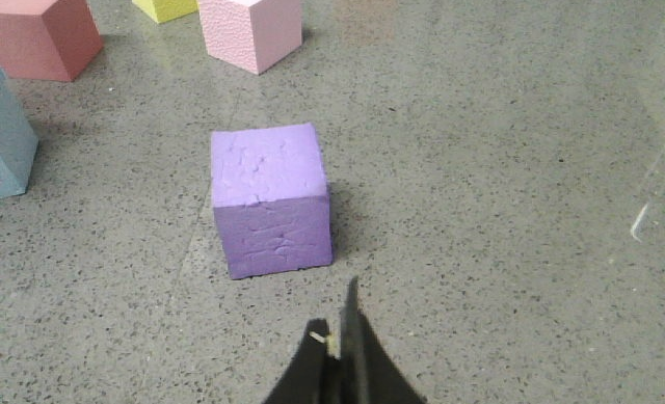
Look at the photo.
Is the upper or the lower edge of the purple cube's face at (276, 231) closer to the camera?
Upper
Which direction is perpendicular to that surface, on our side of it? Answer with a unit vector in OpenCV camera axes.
x=0.17, y=0.68, z=-0.71
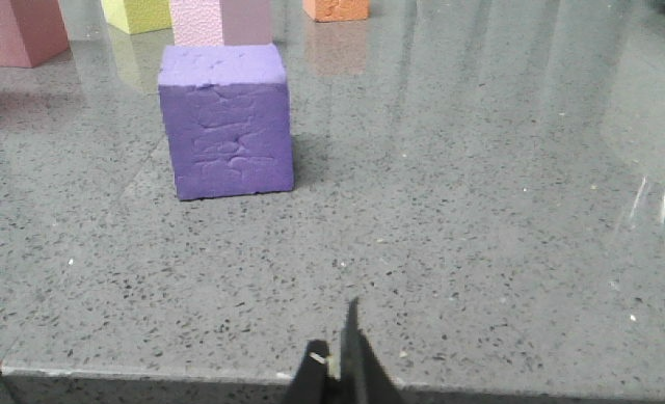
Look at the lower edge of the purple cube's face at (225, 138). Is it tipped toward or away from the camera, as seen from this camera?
Away
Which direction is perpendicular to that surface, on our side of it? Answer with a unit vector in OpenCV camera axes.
x=0.20, y=0.50, z=-0.84
